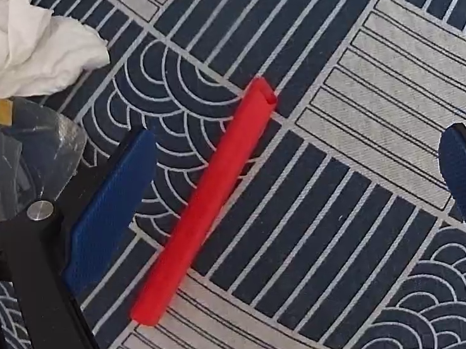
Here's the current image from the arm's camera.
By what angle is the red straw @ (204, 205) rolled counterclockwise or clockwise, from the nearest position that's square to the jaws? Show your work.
Ends: upper (269, 81); lower (140, 326)
Axis, lower to upper (right, down, forward): (0.46, -0.89, -0.04)
Fingers: (0.13, -0.60, 0.79)
Result: 32° clockwise

